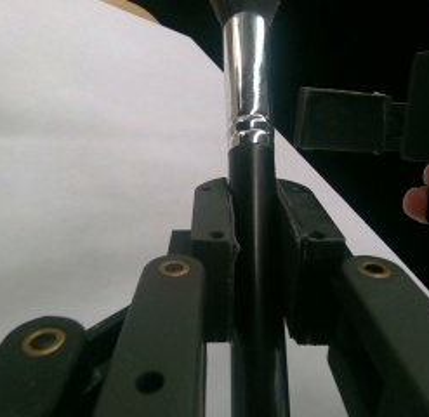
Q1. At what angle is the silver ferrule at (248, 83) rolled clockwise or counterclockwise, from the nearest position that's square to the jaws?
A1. 0 degrees

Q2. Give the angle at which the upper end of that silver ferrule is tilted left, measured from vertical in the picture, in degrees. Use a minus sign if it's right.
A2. 3

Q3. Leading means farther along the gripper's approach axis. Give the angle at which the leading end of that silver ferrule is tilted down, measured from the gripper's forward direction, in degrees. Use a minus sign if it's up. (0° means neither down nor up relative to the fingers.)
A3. -52

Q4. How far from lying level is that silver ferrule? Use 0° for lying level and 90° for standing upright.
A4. 25 degrees

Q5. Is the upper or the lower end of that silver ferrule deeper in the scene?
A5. upper

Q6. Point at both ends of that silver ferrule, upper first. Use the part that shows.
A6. (245, 13) and (251, 146)

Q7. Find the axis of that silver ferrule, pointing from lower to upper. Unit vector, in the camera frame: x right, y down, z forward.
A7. x=0.00, y=-0.93, z=0.36

